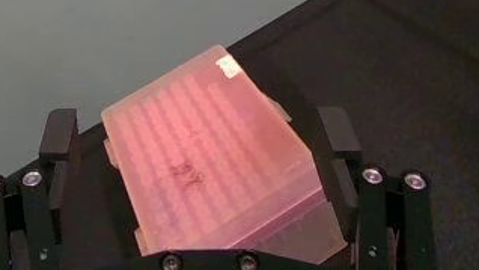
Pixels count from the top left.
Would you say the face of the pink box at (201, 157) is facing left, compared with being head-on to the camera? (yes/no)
yes
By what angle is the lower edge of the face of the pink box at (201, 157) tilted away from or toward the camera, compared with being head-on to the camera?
toward by 43 deg
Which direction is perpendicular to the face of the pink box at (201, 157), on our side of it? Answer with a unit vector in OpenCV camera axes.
(-0.30, -0.67, -0.68)
